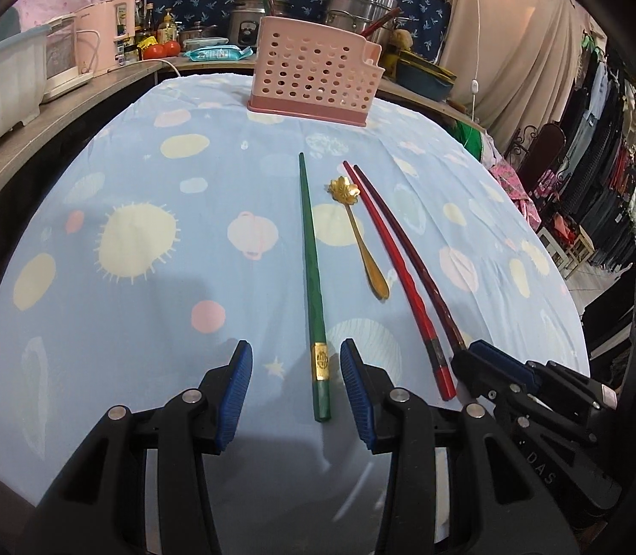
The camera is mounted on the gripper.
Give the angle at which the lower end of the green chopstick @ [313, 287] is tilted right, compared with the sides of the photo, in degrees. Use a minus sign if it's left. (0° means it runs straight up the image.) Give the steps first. Ends: lower [323, 421]; upper [300, 153]
Result: 5
